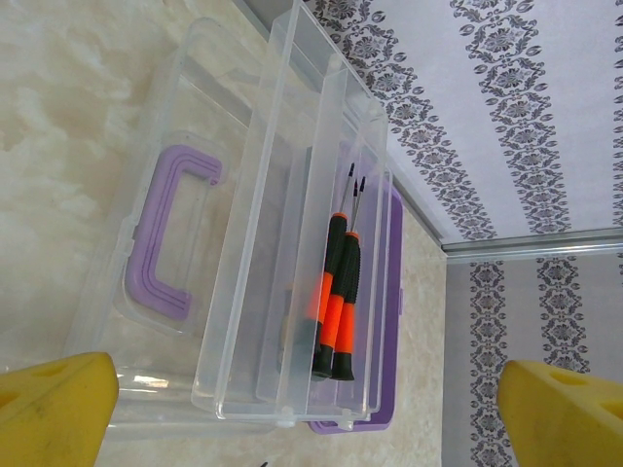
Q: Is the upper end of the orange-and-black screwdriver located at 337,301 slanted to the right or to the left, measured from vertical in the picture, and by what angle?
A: 14° right
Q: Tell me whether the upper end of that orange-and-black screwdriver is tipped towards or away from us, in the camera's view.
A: away
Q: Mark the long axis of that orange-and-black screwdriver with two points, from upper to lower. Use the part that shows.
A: 356,229 and 318,376
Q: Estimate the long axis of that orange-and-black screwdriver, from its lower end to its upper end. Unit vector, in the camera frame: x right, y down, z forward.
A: (0.27, -0.86, 0.43)
